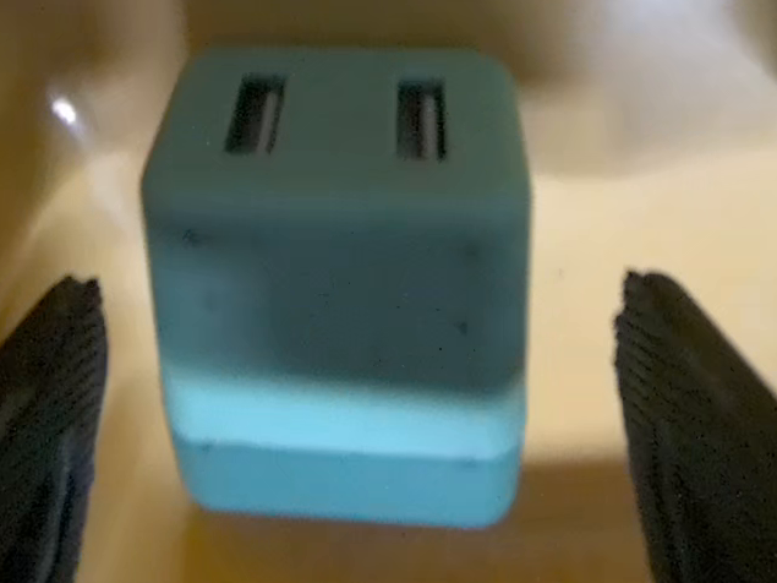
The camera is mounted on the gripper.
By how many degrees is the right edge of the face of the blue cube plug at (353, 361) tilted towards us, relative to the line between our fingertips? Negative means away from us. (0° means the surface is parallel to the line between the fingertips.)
5

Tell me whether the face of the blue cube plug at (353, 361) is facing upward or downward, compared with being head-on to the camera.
Down.

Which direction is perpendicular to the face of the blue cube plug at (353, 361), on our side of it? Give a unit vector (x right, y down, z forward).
x=-0.05, y=0.73, z=-0.68

